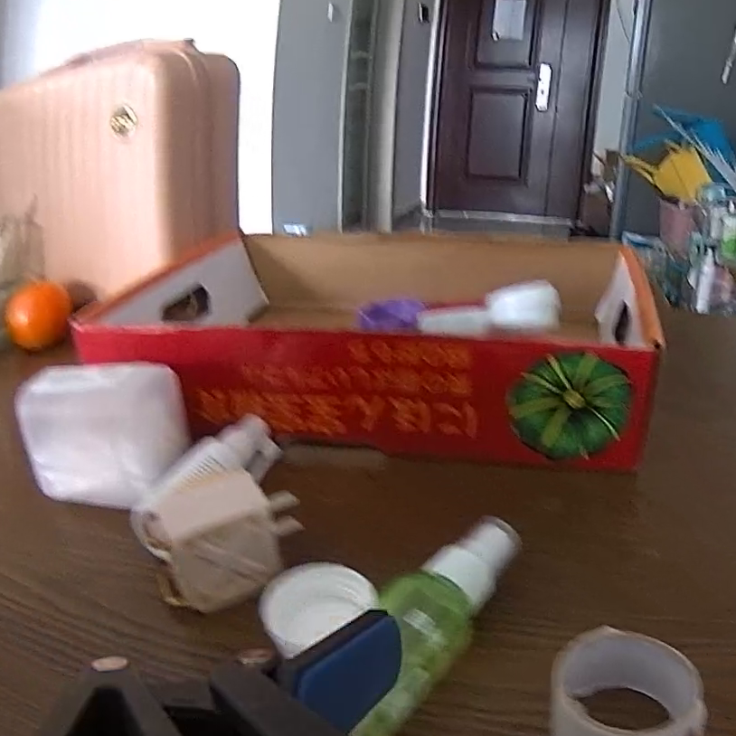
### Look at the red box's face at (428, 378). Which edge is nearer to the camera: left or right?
right

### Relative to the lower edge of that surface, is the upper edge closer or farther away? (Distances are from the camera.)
closer

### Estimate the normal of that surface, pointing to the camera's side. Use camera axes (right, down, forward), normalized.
[-0.27, 0.43, -0.86]

